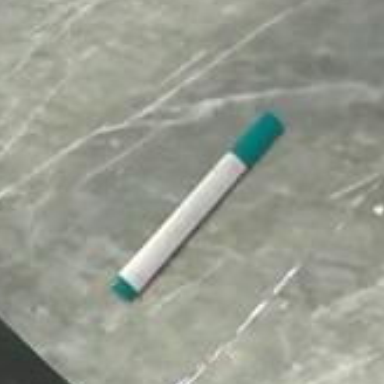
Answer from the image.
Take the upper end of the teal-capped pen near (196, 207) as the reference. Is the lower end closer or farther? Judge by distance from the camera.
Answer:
closer
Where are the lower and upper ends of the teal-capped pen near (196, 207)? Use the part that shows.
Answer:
(118, 294) and (276, 116)
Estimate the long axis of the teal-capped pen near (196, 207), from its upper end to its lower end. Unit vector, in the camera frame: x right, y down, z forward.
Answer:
[-0.63, 0.73, -0.28]
